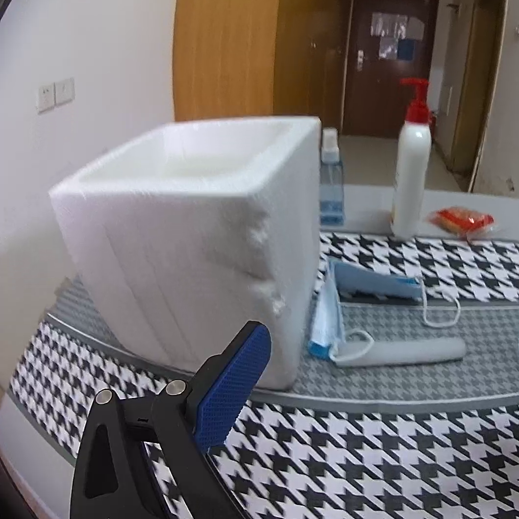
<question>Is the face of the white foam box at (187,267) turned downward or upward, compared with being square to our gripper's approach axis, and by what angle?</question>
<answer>17° down</answer>
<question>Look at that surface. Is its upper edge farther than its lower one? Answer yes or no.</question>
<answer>no</answer>
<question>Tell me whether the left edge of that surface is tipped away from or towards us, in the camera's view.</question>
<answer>away</answer>
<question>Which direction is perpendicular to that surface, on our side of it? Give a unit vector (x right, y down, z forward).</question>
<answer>x=-0.28, y=0.60, z=-0.75</answer>
